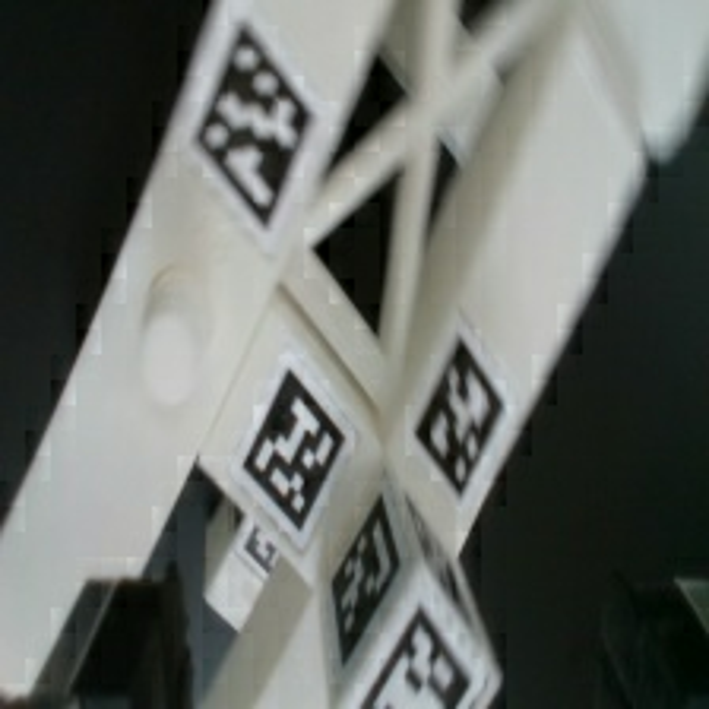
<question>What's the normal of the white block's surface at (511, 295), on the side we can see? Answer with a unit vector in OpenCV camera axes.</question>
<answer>[0.16, 0.32, -0.93]</answer>
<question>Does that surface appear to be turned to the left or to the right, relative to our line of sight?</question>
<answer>right</answer>
